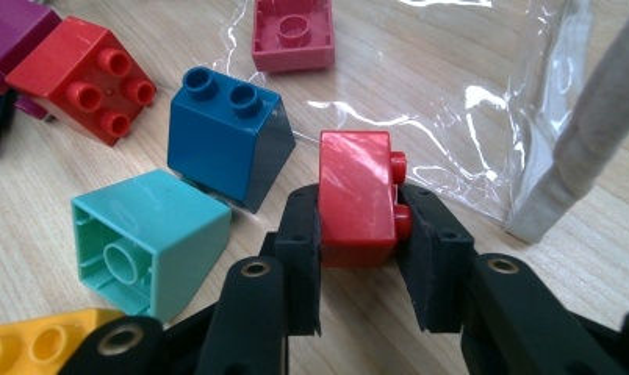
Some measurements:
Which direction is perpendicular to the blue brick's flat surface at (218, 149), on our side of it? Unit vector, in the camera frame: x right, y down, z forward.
x=-0.39, y=0.35, z=-0.85

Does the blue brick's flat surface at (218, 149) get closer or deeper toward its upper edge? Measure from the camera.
closer

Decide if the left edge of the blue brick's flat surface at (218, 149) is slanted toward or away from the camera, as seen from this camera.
away

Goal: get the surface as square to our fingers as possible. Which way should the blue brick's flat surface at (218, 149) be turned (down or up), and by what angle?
turn it 5 degrees up

